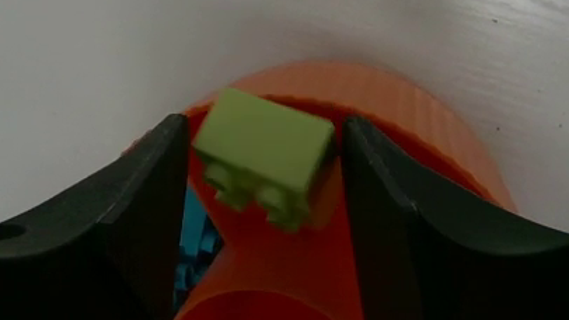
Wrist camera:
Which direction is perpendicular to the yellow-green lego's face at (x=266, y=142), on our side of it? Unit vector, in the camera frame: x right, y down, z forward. (-0.14, -0.30, -0.94)
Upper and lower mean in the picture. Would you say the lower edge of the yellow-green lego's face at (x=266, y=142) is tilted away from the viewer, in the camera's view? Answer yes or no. No
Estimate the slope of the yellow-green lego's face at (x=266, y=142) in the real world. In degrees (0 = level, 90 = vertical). 37 deg
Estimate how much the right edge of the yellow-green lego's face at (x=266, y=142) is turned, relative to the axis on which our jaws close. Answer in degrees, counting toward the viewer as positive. 9
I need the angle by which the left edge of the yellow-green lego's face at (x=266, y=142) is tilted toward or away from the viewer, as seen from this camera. 10 deg away
